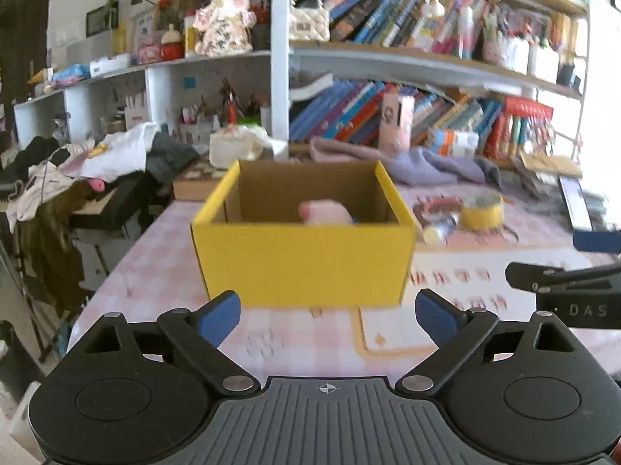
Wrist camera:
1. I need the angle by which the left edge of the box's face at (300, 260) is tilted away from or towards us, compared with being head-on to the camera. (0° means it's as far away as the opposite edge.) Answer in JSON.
{"direction": "away", "degrees": 3}
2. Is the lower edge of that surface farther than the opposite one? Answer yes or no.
Yes
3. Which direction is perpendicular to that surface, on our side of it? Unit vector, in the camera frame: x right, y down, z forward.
(-0.01, 0.53, -0.85)
